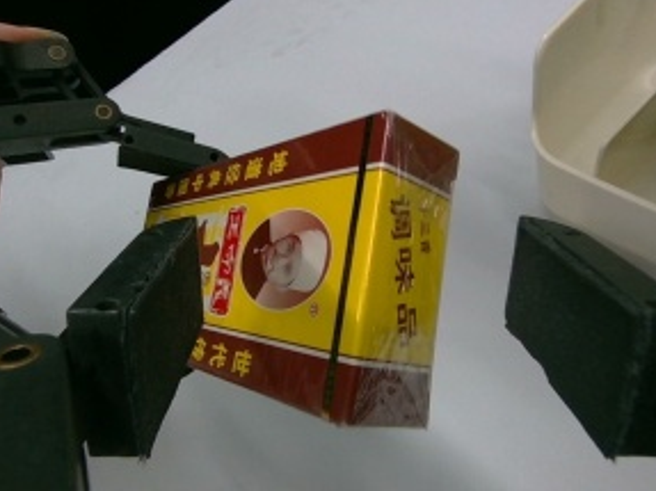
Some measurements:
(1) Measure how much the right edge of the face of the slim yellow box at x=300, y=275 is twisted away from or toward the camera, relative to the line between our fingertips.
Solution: Toward by 47 deg.
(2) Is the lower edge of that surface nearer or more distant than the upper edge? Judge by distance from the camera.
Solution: Nearer.
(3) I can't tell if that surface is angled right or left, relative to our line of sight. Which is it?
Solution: Left.
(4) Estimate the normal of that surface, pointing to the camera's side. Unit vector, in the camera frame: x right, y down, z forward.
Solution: [-0.70, -0.22, -0.68]
